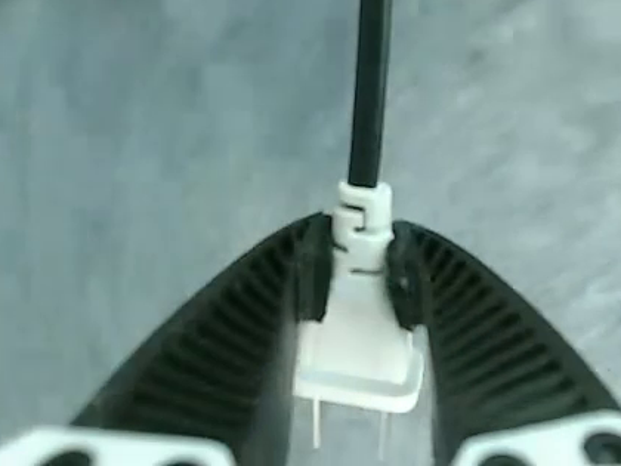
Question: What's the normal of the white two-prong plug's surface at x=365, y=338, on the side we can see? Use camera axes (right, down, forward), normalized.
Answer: (-0.17, 0.32, -0.93)

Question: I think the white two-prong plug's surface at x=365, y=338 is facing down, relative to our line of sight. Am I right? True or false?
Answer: true

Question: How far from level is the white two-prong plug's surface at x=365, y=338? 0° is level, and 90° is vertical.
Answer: 8°

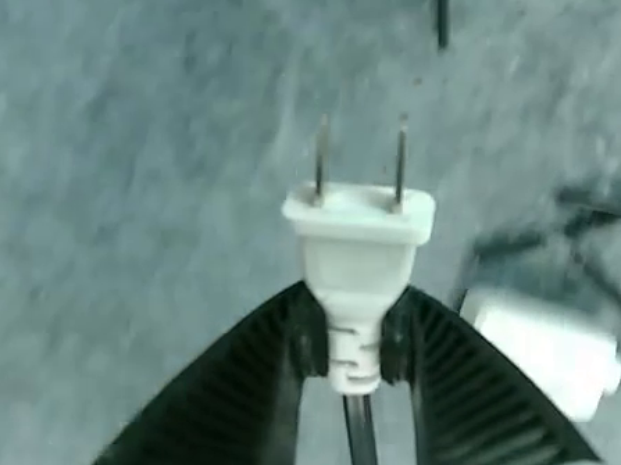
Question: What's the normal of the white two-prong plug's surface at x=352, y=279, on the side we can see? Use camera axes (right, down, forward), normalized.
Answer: (-0.24, 0.47, -0.85)

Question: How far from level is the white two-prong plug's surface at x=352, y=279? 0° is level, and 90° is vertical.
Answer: 19°

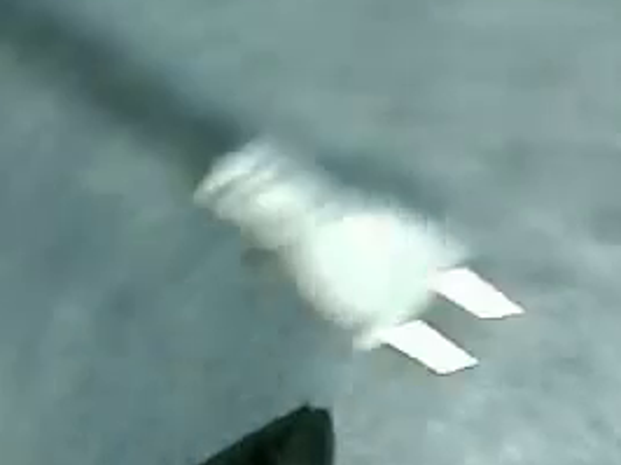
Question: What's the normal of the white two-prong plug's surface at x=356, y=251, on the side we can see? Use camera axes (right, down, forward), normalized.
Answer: (-0.06, 0.29, -0.95)

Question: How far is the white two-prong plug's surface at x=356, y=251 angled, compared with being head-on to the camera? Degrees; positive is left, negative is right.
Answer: 1

